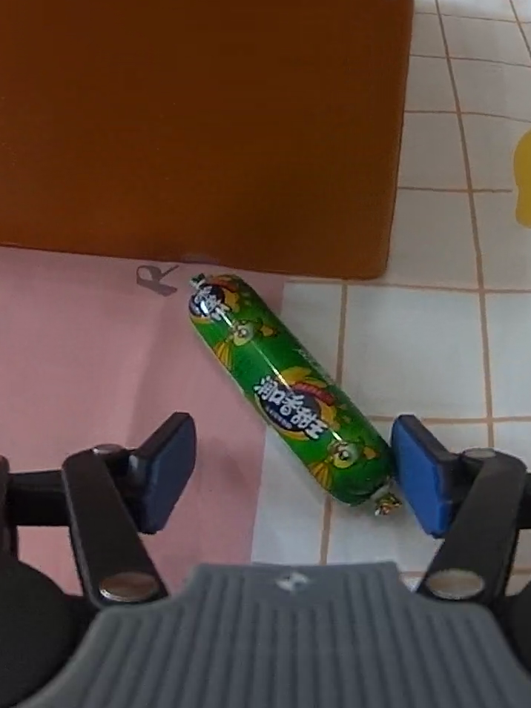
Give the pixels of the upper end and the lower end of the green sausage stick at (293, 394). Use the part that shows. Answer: (199, 274) and (390, 512)
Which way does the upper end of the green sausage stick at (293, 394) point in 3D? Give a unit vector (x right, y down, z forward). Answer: x=-0.57, y=-0.72, z=0.39
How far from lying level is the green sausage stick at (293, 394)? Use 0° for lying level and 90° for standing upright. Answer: 1°
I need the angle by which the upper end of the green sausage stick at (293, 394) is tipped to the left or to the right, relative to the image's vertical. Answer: 39° left
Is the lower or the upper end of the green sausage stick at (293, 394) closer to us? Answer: lower
